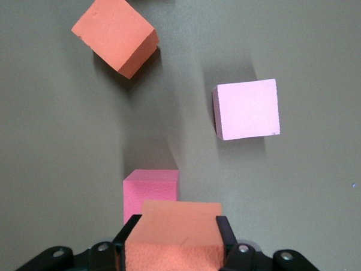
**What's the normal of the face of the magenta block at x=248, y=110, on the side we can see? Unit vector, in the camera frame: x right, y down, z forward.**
x=-0.04, y=0.08, z=-1.00

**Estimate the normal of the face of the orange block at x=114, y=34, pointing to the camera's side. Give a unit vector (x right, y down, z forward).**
x=-0.02, y=0.07, z=-1.00

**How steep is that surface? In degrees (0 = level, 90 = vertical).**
1°.

